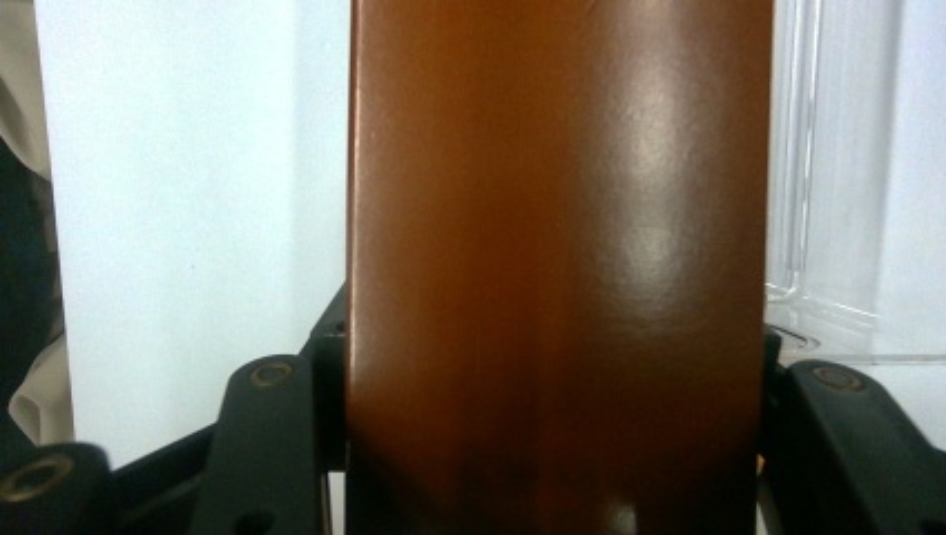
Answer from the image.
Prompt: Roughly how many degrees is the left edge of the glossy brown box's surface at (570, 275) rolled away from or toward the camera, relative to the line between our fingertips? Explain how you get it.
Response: Normal (right, down, forward): [-0.04, 0.09, -1.00]
Line between the fingertips: [1.00, 0.01, 0.01]
Result: 3 degrees away

